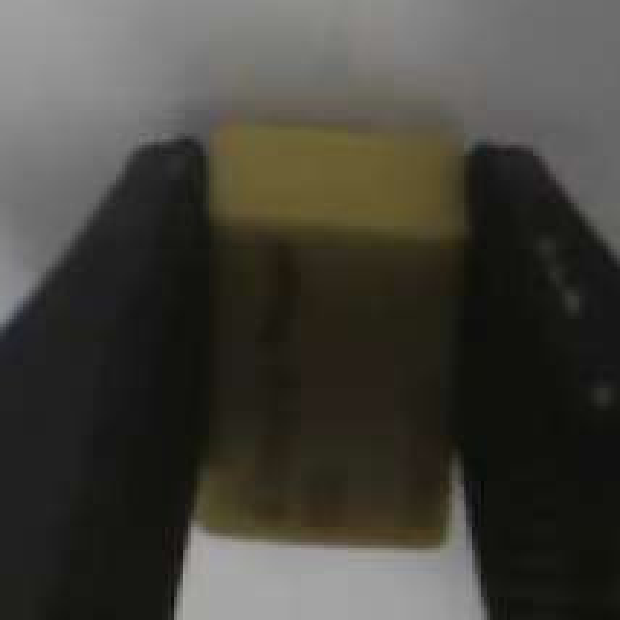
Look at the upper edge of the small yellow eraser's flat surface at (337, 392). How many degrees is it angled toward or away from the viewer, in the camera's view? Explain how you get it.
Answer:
Normal (right, down, forward): [-0.05, 0.60, -0.80]
Result: 40° toward the viewer.
